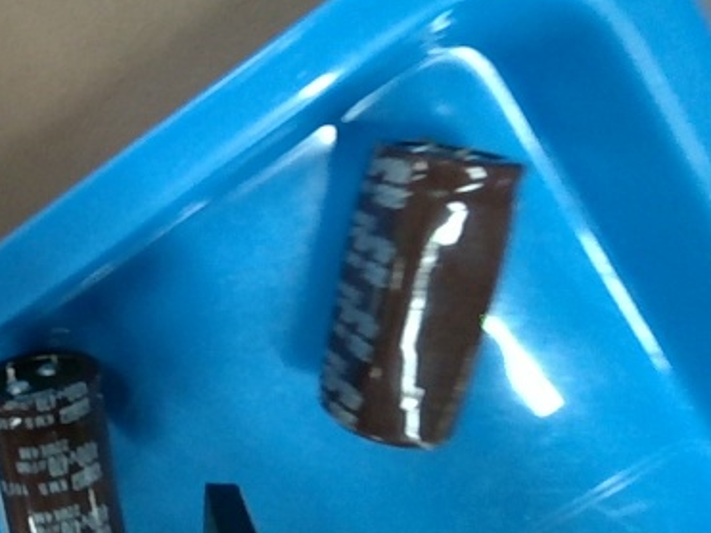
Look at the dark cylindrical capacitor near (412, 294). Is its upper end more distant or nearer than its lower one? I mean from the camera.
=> nearer
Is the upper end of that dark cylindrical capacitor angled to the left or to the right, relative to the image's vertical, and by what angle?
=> 12 degrees to the right
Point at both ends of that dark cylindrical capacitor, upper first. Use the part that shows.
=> (445, 146) and (379, 440)
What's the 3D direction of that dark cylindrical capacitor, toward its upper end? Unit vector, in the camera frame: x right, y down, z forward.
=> (0.18, -0.95, -0.26)
